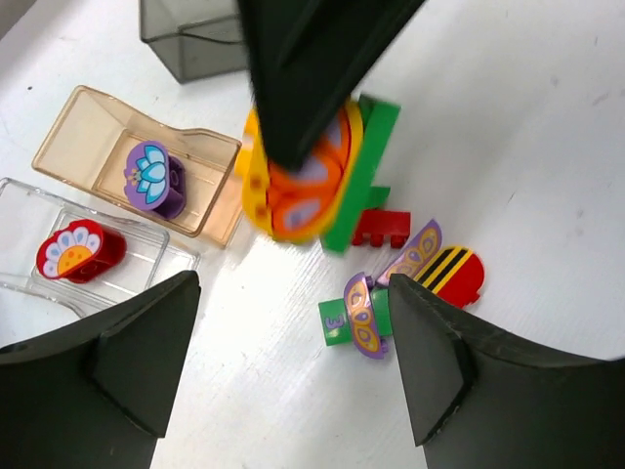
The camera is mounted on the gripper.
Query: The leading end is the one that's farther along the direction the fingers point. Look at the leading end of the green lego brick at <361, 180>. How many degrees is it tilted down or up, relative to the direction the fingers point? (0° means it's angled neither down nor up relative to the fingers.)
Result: 65° up
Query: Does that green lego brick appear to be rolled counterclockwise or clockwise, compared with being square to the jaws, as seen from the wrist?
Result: clockwise
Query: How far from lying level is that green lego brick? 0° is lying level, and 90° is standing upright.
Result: 34°
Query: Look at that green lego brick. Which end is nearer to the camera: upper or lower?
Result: upper
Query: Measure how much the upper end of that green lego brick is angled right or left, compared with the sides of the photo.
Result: 19° right
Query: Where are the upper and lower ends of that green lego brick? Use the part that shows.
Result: <387, 102> and <336, 253>
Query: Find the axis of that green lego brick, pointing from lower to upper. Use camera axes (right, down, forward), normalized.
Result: (0.26, -0.88, -0.41)
